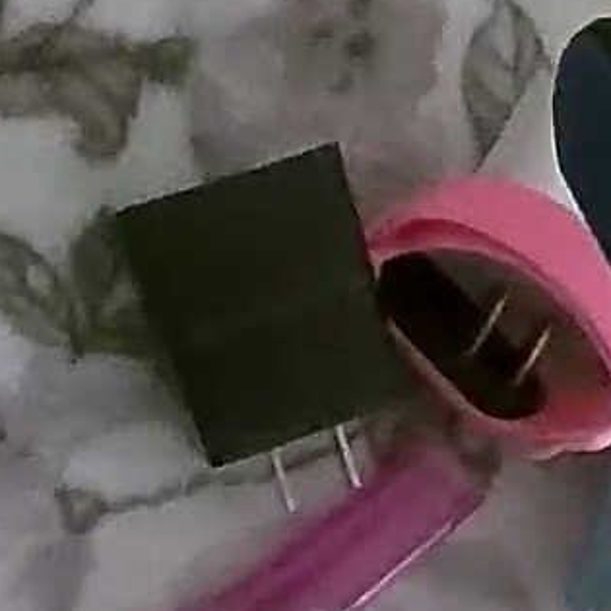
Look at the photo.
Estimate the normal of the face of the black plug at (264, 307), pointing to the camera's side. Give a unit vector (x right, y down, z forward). (0.27, 0.03, -0.96)
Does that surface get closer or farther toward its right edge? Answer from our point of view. Farther
